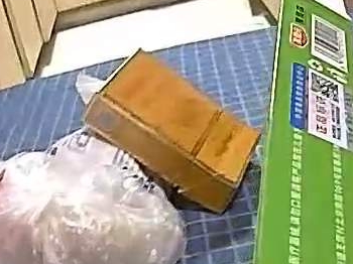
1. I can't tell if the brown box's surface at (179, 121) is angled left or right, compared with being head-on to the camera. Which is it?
right
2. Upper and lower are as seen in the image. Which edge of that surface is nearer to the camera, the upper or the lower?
the lower edge
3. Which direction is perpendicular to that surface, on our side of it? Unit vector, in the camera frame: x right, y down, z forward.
x=0.45, y=-0.61, z=-0.65
